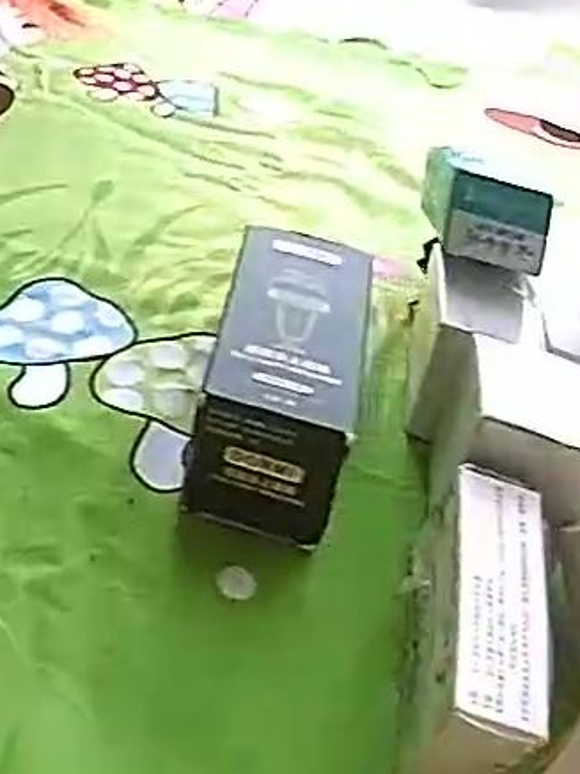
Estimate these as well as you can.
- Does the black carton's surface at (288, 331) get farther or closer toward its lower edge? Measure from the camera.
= closer
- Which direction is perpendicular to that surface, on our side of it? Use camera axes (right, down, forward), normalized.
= [0.19, -0.76, -0.62]
